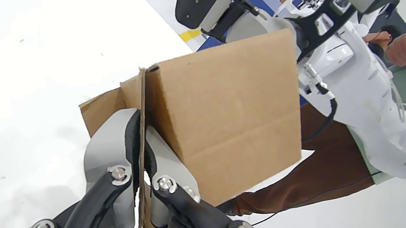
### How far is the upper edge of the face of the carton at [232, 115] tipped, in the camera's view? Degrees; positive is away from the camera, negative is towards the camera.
-9

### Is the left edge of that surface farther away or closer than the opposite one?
Closer.

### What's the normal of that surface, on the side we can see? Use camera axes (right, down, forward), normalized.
x=0.54, y=0.11, z=-0.83

